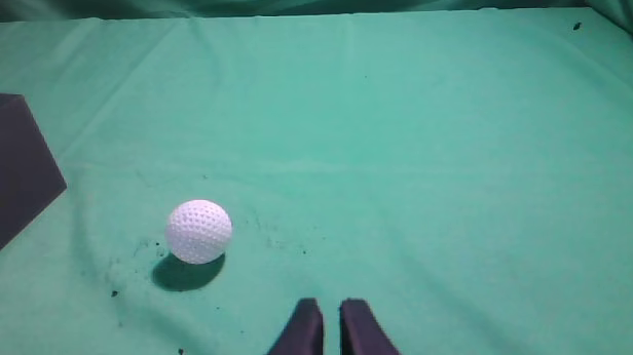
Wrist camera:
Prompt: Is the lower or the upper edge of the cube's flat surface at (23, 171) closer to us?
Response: the upper edge

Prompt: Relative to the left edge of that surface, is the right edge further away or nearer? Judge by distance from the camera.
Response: further away

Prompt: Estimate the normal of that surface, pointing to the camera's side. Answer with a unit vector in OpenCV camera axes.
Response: [0.96, 0.12, -0.26]

